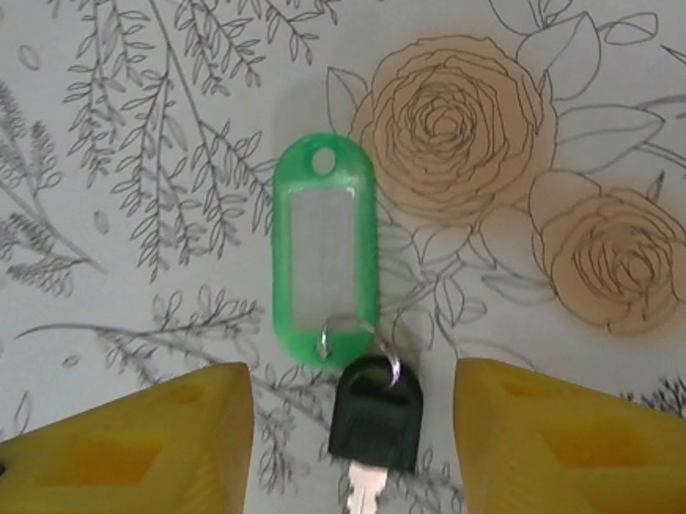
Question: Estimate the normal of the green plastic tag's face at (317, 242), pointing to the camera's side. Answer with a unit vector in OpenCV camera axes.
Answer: (-0.27, 0.08, -0.96)

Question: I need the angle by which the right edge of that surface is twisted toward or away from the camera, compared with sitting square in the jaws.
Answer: 15 degrees toward

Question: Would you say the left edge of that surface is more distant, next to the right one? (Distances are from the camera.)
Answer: yes

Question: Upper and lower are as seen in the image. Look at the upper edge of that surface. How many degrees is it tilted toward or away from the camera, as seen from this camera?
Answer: 4 degrees toward

